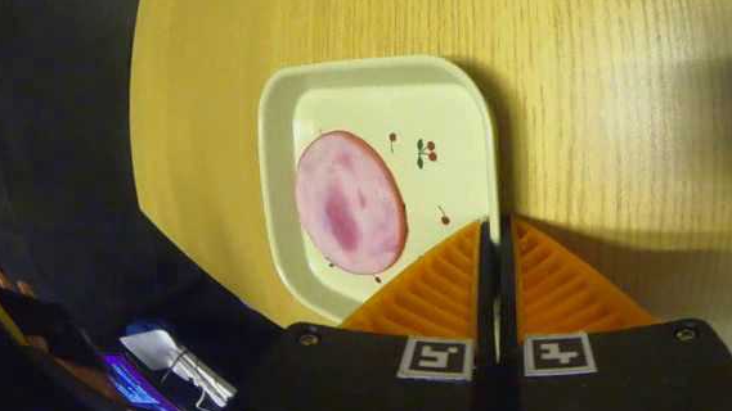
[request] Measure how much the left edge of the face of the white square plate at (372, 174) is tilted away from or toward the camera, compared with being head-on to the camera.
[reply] 42 degrees away.
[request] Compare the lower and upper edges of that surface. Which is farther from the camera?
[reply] Lower.
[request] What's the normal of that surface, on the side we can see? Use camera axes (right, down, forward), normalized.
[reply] x=-0.68, y=0.22, z=-0.70
